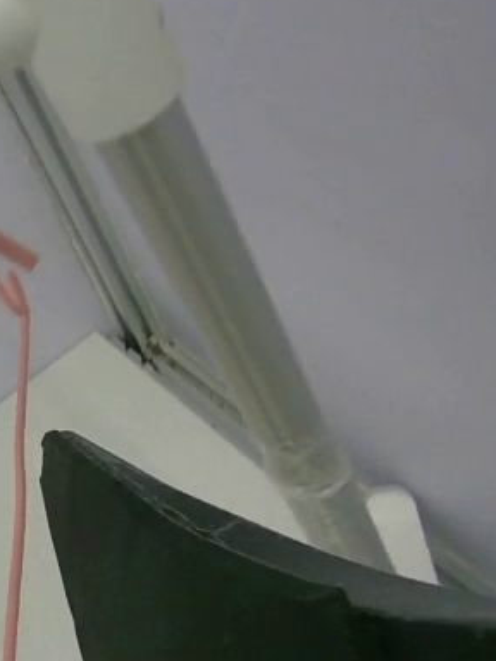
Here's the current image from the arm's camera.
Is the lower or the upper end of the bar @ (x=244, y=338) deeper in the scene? The lower end
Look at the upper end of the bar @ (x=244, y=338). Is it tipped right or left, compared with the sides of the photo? Left
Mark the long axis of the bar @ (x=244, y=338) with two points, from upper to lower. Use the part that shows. (x=136, y=123) and (x=364, y=577)
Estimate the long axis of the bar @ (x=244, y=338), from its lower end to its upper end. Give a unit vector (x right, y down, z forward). (-0.28, -0.64, -0.72)
